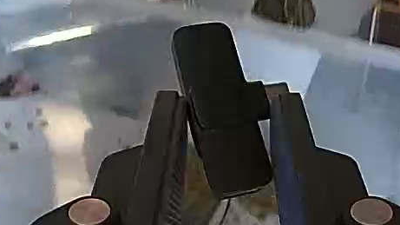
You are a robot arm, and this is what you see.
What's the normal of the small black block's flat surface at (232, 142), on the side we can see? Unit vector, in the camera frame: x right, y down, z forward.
[-0.02, -0.32, -0.95]
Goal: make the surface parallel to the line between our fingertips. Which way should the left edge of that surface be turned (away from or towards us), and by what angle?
Turn it 1 degree away from us
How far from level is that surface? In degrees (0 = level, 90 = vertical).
21 degrees
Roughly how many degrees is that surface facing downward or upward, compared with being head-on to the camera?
15 degrees upward
